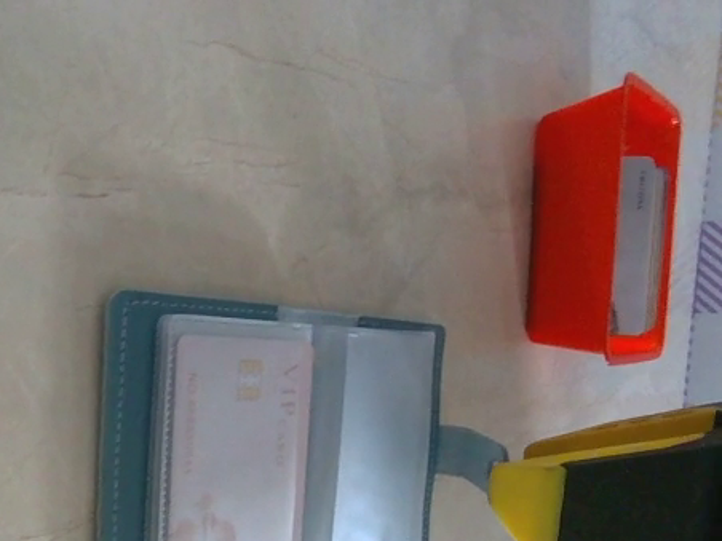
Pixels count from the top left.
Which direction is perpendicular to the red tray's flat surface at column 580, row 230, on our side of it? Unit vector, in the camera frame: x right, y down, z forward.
[-0.76, -0.04, -0.65]
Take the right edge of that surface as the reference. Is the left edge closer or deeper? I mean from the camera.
deeper
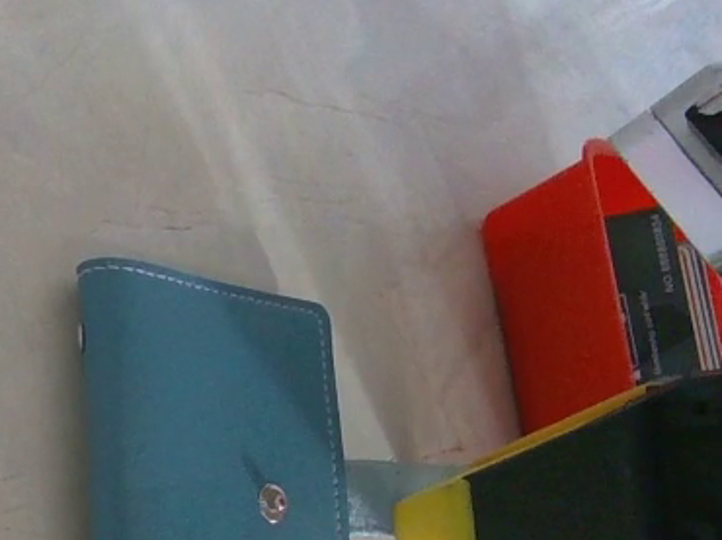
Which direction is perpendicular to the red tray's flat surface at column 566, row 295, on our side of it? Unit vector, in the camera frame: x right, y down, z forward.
[-0.73, 0.02, -0.68]
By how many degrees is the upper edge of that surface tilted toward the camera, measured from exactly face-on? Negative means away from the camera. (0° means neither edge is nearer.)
2
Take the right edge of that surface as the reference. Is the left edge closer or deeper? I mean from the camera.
deeper
